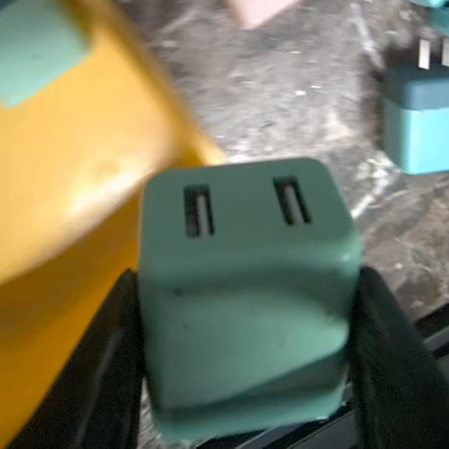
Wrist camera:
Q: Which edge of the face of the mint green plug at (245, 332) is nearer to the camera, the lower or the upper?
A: Upper
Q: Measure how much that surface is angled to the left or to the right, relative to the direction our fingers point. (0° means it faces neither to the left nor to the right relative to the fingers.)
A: 7 degrees right
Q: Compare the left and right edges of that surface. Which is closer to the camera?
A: Left
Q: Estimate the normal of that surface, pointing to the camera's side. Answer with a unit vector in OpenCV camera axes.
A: x=0.09, y=0.61, z=-0.79
